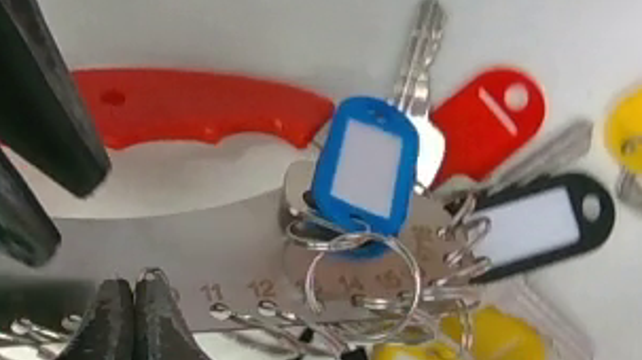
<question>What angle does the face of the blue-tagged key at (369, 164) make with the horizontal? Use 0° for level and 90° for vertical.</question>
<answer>44°.</answer>
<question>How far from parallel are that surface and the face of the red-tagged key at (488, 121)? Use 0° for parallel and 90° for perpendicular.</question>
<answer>42°.</answer>
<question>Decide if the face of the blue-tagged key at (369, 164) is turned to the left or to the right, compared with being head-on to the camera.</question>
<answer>Right.</answer>
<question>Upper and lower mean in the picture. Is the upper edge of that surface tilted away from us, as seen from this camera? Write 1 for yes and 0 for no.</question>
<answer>1</answer>
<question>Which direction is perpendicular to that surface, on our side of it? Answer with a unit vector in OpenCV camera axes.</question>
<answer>[0.32, -0.63, -0.71]</answer>
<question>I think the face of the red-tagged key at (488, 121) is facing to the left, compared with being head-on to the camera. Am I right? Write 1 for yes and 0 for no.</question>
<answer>0</answer>
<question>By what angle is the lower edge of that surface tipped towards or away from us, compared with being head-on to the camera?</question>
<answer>Towards by 4°.</answer>
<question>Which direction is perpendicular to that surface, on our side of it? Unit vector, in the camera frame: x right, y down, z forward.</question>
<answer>[0.07, -0.01, -1.00]</answer>
